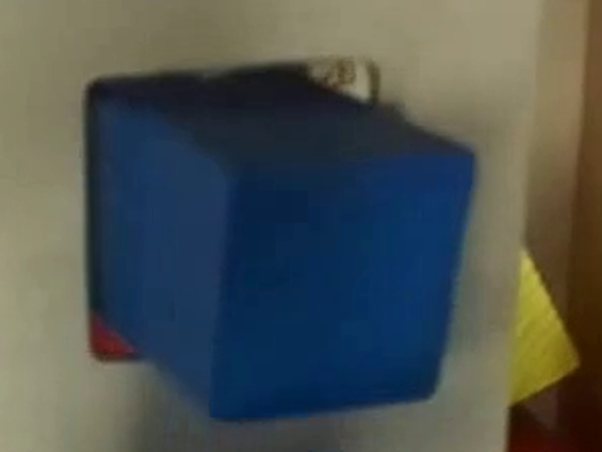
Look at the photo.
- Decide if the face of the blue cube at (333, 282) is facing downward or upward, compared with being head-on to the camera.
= Down.
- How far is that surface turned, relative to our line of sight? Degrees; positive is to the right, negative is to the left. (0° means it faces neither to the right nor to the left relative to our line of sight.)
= 21
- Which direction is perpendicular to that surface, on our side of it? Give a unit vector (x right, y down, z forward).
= x=0.33, y=0.27, z=-0.91
